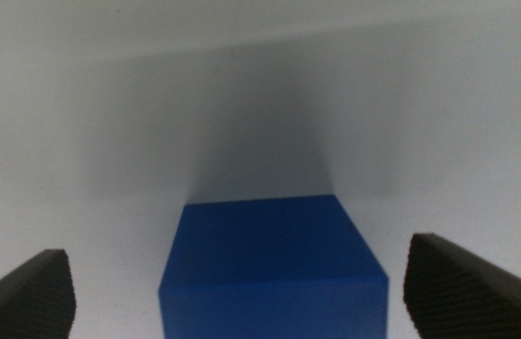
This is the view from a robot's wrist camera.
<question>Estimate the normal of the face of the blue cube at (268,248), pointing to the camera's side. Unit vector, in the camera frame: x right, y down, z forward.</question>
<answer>x=-0.03, y=-0.94, z=-0.34</answer>
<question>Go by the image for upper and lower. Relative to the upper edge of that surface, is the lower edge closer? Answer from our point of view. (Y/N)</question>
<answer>Y</answer>
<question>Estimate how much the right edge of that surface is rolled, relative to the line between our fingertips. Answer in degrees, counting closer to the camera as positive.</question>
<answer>1</answer>
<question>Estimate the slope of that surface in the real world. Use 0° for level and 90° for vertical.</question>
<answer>88 degrees</answer>
